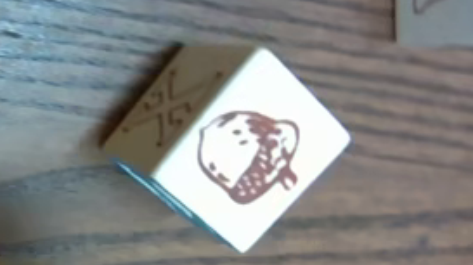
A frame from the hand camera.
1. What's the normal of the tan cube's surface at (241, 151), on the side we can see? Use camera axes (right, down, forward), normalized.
(0.52, 0.20, -0.83)
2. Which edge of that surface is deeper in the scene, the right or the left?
Right
